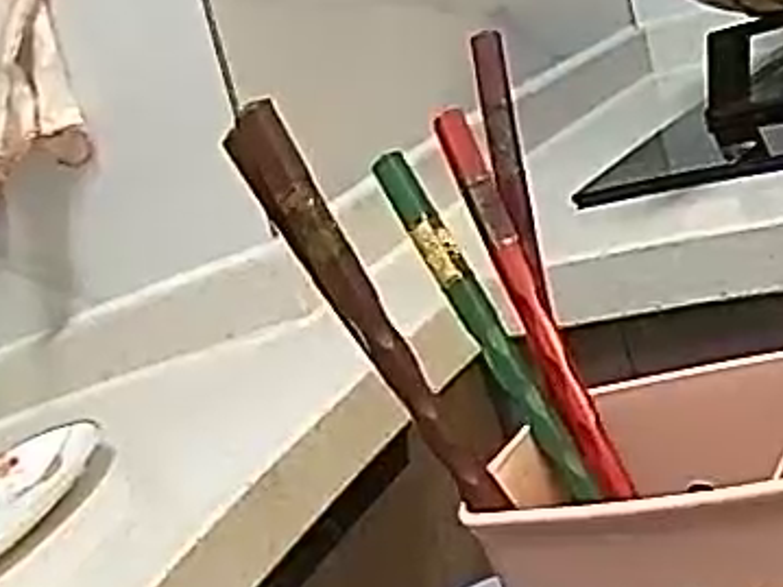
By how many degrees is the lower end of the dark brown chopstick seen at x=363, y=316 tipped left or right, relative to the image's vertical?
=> right by 32°
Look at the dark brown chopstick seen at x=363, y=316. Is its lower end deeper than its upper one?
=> yes
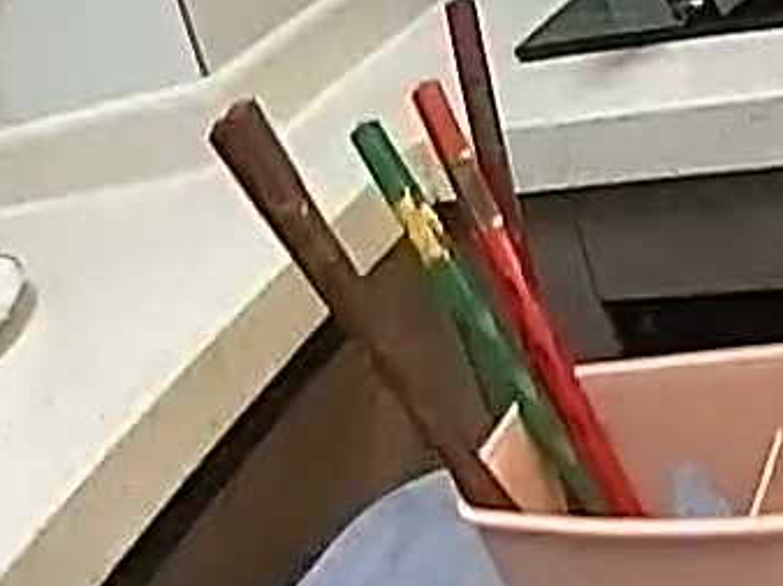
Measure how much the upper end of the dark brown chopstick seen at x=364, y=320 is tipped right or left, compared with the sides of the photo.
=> left by 35°
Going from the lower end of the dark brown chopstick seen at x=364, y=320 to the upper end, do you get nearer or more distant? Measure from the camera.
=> nearer
